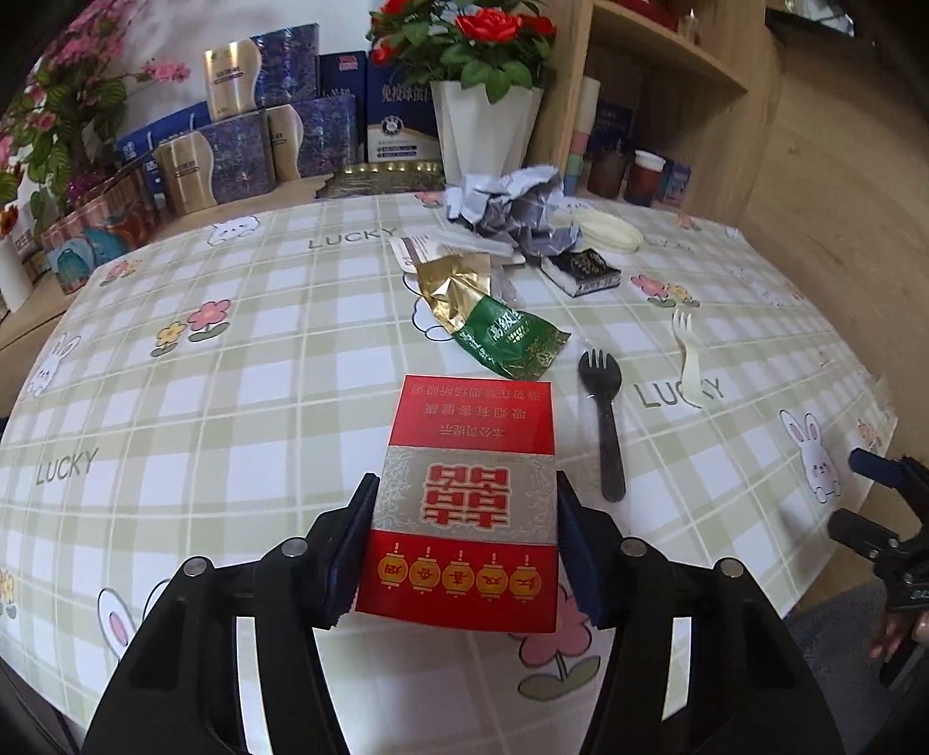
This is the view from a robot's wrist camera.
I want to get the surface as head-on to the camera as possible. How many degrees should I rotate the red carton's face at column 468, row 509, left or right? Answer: Turn it left by 3°
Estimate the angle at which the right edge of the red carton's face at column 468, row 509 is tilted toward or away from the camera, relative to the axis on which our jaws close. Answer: Away by 1°
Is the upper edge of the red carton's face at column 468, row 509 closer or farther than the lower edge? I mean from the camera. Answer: Farther
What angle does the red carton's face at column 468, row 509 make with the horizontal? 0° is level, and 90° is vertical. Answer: 4°
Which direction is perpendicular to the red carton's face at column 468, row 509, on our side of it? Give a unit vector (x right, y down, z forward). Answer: (0.03, -0.70, -0.72)
